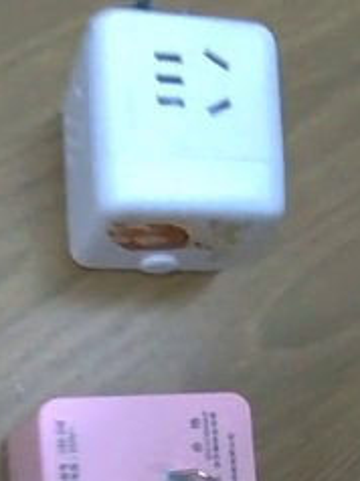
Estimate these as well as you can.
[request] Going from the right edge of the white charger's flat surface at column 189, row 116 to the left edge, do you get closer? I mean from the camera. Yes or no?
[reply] yes
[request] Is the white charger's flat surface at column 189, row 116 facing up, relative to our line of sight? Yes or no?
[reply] yes
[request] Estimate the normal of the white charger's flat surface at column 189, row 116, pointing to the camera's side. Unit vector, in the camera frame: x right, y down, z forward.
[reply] x=0.28, y=-0.32, z=-0.91
